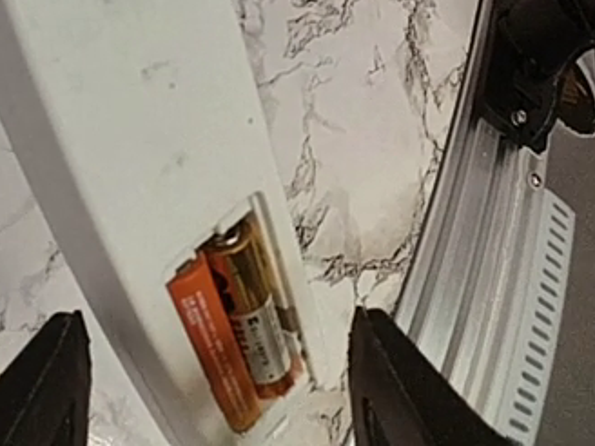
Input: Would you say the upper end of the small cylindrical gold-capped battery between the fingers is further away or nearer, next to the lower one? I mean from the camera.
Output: nearer
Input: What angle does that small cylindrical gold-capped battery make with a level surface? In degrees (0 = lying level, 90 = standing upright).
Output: 37°
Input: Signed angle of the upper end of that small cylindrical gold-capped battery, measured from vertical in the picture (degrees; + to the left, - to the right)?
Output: 18
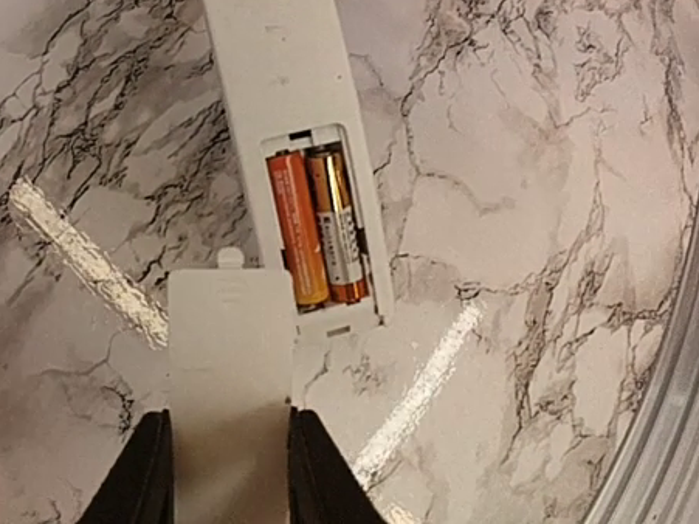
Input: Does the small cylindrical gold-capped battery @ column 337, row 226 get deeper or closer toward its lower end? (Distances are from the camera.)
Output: deeper
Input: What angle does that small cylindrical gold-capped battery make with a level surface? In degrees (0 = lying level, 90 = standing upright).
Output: 24°
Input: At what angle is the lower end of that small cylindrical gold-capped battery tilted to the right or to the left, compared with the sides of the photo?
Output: right by 11°
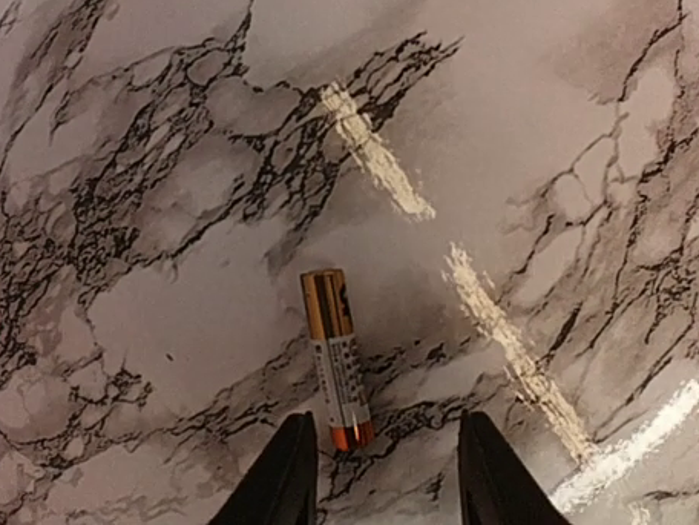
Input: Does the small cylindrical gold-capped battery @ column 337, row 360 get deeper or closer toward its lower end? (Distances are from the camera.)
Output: deeper
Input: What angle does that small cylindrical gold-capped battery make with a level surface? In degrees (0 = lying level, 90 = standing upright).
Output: 5°
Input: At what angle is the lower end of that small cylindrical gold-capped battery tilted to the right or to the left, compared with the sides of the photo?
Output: right by 11°
